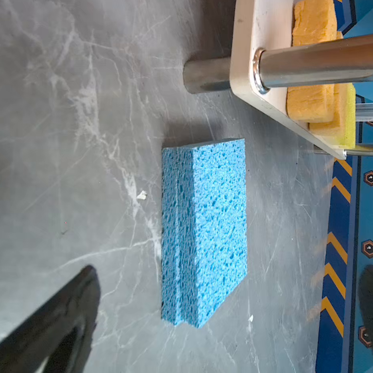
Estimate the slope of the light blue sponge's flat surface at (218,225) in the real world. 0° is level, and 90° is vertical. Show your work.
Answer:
Normal (right, down, forward): [0.77, 0.12, -0.62]
Up: [0.77, 0.12, -0.62]
Result: 0°
